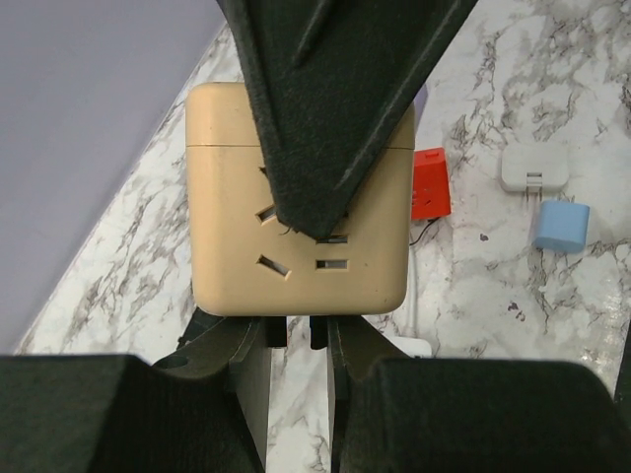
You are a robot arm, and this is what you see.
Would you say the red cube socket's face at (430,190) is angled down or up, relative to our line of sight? down
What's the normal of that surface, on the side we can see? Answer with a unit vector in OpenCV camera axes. [-0.20, 0.43, -0.88]
